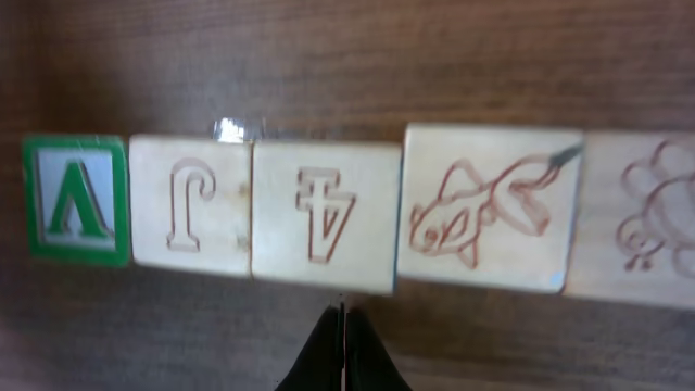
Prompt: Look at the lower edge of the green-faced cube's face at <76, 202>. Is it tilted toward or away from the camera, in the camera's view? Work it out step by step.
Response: Normal (right, down, forward): (-0.19, 0.10, -0.98)
Result: Away from the camera

